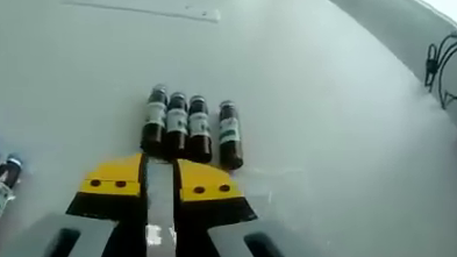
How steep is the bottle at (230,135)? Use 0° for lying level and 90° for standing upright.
2°

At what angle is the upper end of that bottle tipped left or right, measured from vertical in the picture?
3° left

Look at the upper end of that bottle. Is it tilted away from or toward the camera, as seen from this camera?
Away

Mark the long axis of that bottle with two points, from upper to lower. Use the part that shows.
(228,101) and (231,170)

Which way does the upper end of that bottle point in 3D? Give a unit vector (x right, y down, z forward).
(-0.05, -0.77, 0.64)

